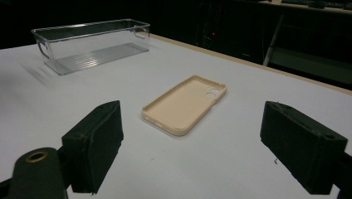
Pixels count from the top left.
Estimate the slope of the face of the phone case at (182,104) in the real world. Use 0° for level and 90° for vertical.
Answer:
0°.
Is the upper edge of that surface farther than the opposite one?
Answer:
Yes.
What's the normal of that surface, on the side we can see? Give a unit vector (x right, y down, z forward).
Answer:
(0.06, -0.83, -0.55)
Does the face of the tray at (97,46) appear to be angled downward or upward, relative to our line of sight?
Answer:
Downward.
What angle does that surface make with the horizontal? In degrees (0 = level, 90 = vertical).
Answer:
87°.
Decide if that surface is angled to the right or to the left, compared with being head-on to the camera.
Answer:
To the right.
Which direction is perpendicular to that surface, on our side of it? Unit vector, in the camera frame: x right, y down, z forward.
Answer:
(0.76, 0.44, -0.48)
